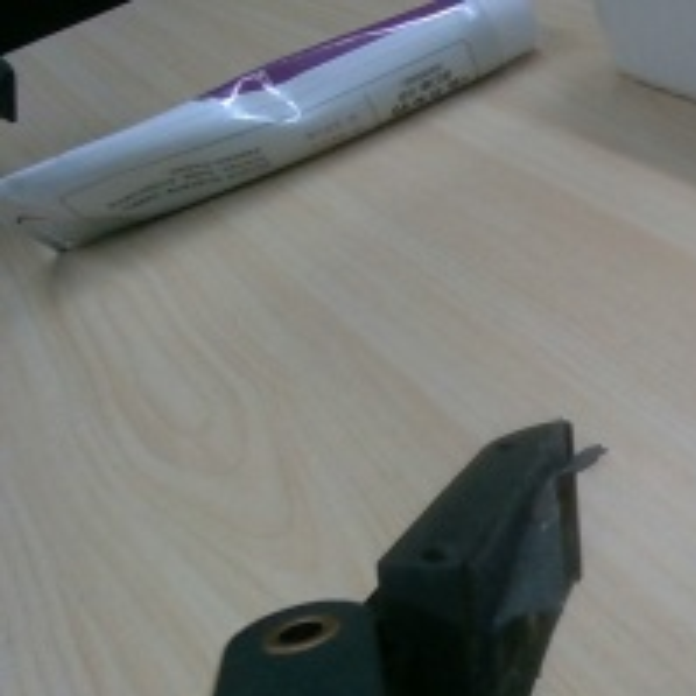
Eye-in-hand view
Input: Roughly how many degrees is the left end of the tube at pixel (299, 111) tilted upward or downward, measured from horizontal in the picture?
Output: 20° down
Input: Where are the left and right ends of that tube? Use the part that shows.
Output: (2, 219) and (538, 22)
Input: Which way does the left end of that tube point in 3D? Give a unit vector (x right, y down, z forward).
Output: x=-0.87, y=0.48, z=0.05
